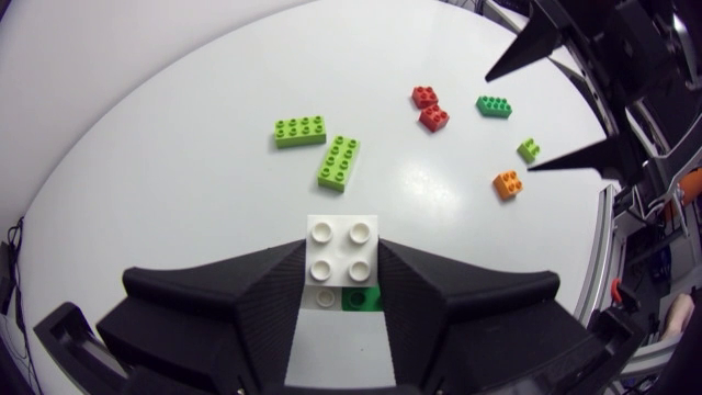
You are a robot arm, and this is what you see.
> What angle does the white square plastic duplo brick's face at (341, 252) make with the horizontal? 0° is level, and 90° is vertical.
16°.
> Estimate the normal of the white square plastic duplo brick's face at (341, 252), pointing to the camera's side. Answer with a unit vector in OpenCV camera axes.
x=0.03, y=-0.17, z=-0.98
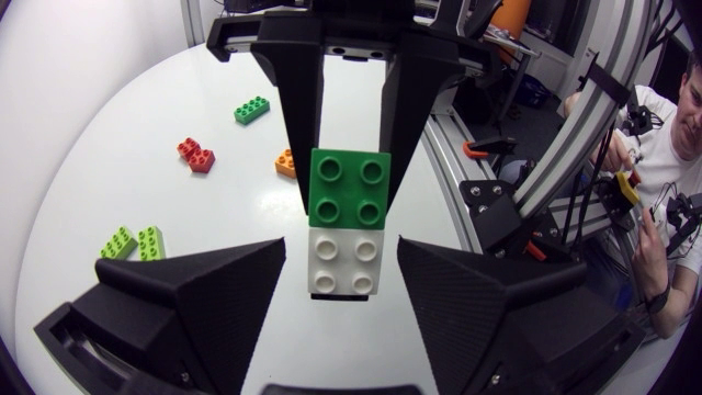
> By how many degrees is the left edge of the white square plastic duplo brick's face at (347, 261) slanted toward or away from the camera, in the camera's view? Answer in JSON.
{"direction": "toward", "degrees": 5}
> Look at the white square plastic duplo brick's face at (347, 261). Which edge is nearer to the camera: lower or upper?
Upper.
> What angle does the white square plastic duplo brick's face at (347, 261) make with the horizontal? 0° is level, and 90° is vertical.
42°.
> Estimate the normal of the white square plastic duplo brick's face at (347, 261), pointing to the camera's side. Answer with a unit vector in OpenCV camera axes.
x=0.10, y=0.11, z=-0.99
